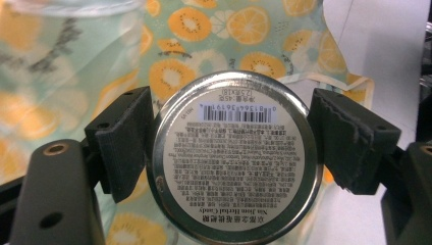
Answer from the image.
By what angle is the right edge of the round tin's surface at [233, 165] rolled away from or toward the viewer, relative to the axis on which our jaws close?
3 degrees away

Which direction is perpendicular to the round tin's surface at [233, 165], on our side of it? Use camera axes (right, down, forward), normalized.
(0.06, -0.08, -0.99)

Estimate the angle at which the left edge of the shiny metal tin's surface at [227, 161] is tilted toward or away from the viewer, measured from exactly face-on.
6 degrees toward

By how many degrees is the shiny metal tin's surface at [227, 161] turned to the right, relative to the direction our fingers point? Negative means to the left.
4

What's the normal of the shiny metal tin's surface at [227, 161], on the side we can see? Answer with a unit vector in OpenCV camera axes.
(0.06, -0.08, -1.00)

